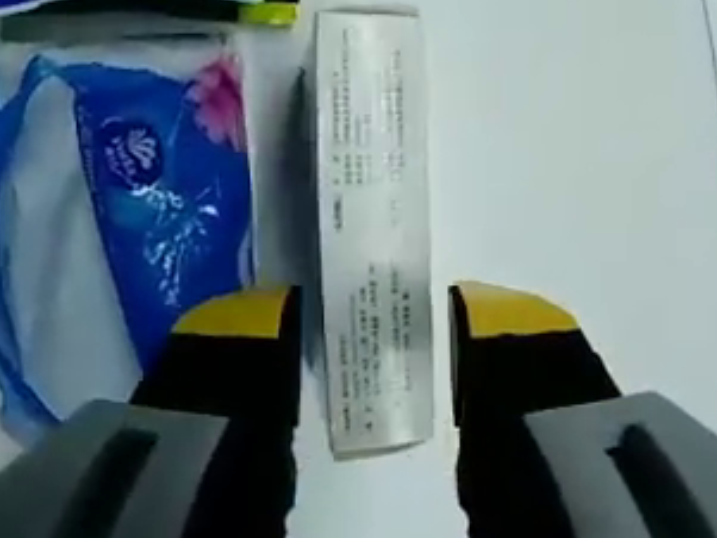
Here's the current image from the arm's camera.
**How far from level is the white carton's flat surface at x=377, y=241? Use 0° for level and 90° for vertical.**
3 deg.

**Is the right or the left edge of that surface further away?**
The right edge.

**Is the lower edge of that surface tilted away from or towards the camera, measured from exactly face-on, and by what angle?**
7 deg away from the camera.

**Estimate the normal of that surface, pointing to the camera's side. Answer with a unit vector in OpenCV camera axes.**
x=0.24, y=0.17, z=-0.96

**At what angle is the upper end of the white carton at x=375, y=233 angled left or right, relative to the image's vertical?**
1 deg left.

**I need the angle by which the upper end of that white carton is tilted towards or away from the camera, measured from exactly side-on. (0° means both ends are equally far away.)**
8 deg towards the camera.

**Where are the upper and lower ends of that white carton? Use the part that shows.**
x=371, y=9 and x=379, y=453

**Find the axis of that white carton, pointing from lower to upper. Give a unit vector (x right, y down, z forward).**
x=-0.02, y=-0.98, z=-0.18

